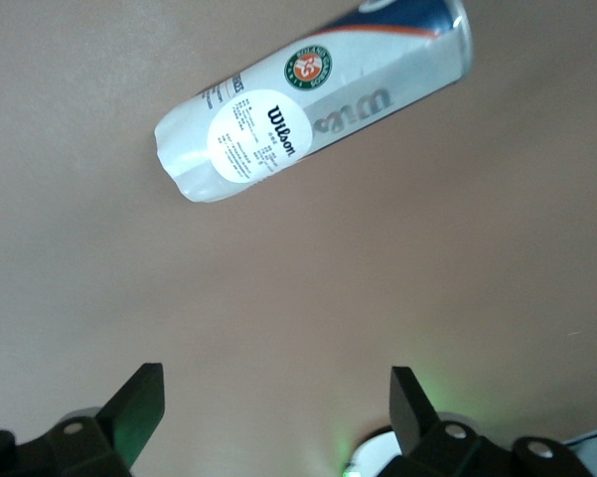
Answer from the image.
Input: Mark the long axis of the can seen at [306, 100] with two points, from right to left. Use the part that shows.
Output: [466, 15] and [167, 174]
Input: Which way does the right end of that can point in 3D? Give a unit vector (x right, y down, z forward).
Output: [0.89, -0.41, -0.20]
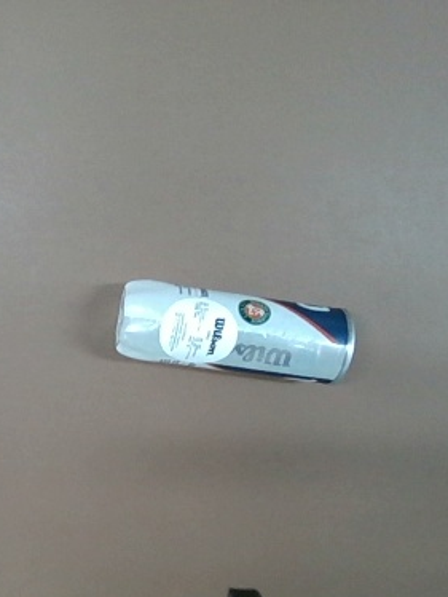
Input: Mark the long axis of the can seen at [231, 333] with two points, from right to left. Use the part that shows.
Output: [353, 352] and [118, 316]
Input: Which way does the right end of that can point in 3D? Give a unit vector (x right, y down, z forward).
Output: [0.96, 0.17, 0.22]
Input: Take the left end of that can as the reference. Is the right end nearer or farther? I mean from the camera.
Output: Farther.
